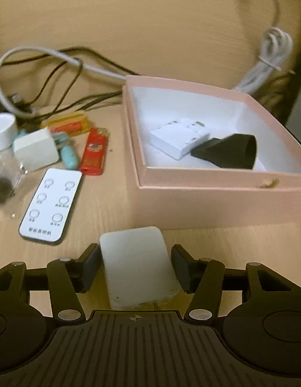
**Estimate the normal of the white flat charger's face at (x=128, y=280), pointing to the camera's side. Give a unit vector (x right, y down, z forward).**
x=0.08, y=-0.43, z=-0.90

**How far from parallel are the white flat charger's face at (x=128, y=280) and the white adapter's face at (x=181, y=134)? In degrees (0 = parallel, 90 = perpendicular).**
17°.

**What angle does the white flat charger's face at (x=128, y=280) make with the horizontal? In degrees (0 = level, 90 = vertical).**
18°.

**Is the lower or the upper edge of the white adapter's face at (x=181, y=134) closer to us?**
Lower.

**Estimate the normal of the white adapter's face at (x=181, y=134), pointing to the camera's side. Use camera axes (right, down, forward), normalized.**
x=0.16, y=-0.66, z=-0.73

